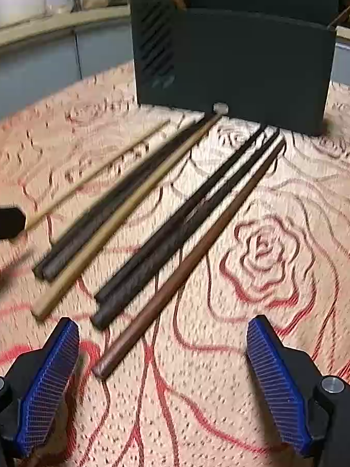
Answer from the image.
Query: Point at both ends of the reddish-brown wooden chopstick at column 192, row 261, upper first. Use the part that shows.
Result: column 283, row 142 and column 96, row 376
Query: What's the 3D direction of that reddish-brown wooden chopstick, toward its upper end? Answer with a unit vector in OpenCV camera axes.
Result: (0.52, -0.57, 0.64)
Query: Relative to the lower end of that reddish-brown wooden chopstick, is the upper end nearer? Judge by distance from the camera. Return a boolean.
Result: false
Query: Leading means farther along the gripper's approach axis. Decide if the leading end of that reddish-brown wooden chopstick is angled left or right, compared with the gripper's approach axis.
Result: right
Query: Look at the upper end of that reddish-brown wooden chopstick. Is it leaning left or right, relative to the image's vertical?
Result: right
